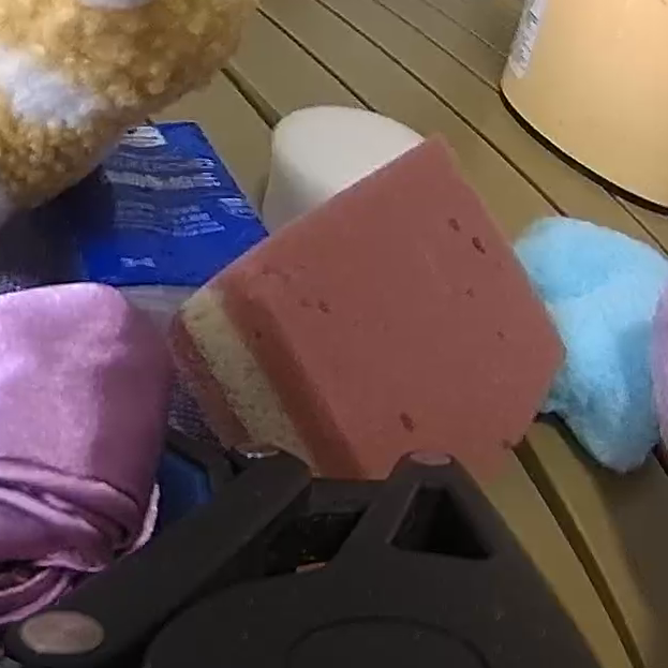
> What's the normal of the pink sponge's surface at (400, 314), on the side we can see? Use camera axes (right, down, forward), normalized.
(0.66, -0.42, -0.62)
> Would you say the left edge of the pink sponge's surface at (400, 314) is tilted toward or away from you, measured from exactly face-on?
toward me
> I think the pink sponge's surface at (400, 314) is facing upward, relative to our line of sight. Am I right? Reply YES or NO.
YES
